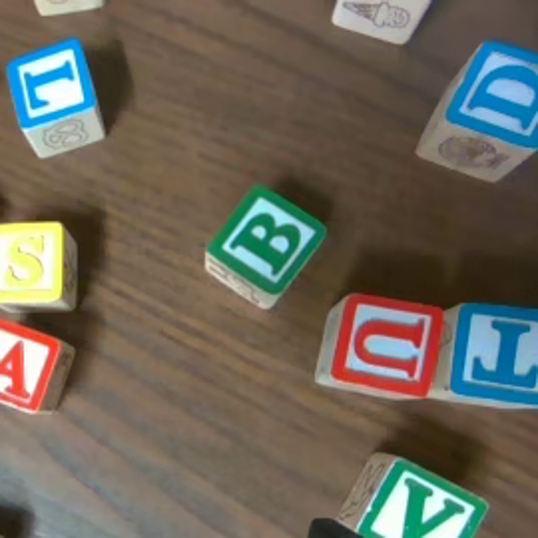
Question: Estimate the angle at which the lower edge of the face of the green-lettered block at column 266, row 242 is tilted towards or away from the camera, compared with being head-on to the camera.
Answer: towards by 15°

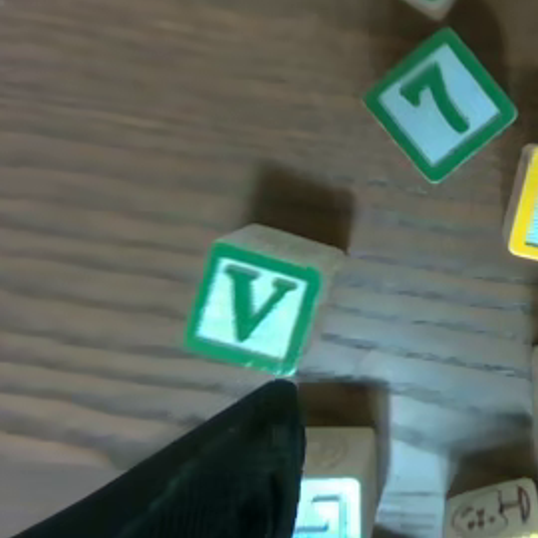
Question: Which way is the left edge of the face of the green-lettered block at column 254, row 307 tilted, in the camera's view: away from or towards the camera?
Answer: away

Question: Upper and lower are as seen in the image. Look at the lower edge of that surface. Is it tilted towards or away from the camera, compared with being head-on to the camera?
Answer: away

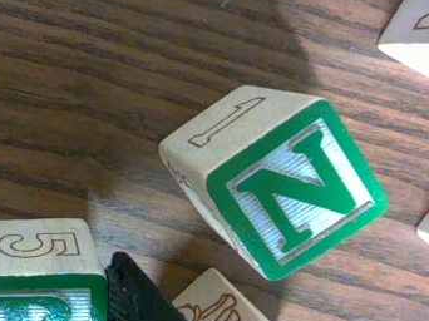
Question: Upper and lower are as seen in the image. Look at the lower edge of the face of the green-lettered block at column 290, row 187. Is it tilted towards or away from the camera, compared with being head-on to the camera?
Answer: away

